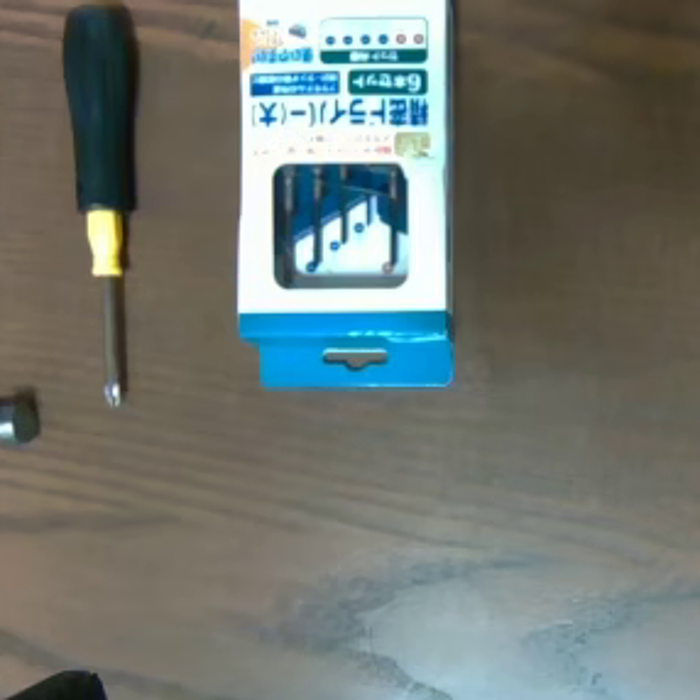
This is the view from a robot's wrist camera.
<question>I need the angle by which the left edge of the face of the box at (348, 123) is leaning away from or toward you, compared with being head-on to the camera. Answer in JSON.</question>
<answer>{"direction": "away", "degrees": 13}</answer>
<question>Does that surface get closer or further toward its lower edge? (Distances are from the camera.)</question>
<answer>Closer</answer>
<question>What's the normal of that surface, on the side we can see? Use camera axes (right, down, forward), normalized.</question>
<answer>[-0.22, -0.09, -0.97]</answer>
